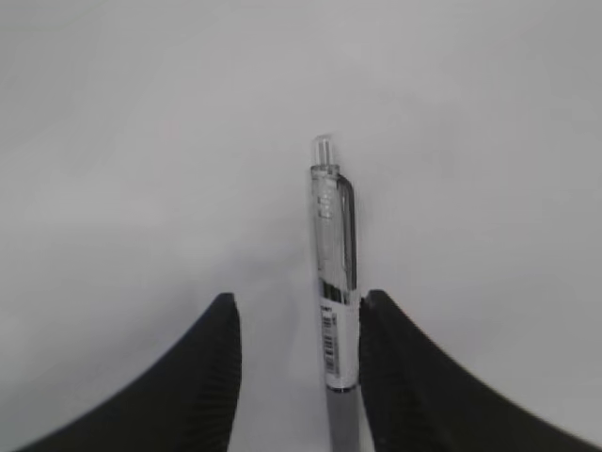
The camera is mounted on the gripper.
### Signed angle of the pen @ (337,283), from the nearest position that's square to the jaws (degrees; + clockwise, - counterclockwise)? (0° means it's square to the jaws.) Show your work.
Ends: upper (331,134); lower (345,451)
Axis, lower to upper (right, down, forward): [-0.04, -1.00, -0.02]
Fingers: [-0.02, -0.45, 0.89]
Result: -2

